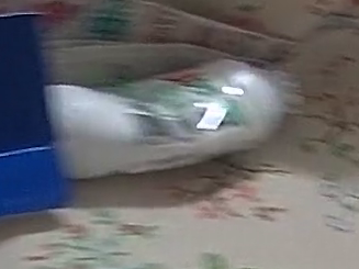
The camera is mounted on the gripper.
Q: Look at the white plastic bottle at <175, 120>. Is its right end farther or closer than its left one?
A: farther
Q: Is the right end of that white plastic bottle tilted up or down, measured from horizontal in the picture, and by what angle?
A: 14° up
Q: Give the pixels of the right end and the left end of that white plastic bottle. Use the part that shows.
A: <291, 94> and <59, 150>
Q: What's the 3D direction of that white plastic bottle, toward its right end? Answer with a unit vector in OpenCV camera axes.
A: x=0.83, y=-0.22, z=0.52
